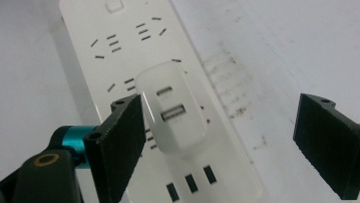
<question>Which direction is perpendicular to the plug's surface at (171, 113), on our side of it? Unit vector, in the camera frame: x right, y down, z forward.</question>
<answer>x=-0.10, y=-0.32, z=-0.94</answer>
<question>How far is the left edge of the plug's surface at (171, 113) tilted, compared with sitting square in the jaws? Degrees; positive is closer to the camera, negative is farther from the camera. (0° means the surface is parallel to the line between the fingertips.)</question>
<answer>0</answer>
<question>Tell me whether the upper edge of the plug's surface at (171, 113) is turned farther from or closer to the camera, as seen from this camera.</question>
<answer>Farther from the camera</answer>
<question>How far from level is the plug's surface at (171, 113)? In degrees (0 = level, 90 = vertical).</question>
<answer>0°</answer>
